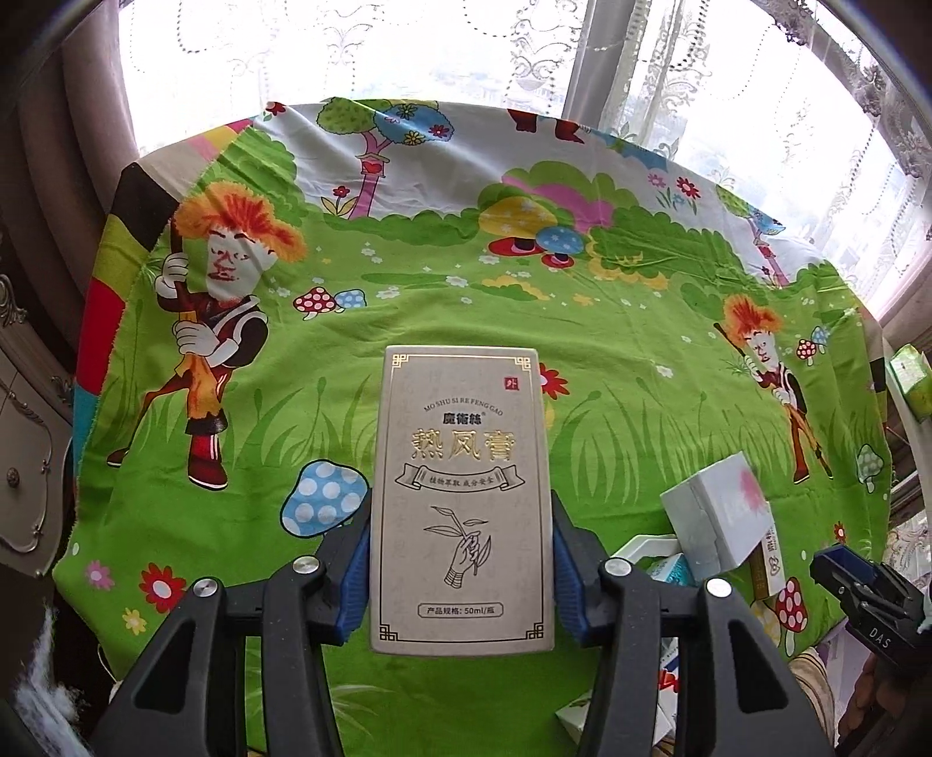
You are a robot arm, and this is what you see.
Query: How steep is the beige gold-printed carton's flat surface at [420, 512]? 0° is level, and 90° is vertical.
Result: 11°
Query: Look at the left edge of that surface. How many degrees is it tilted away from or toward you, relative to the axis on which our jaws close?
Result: Toward by 2°
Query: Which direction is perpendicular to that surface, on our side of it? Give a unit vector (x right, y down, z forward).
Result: (0.06, -0.46, -0.89)
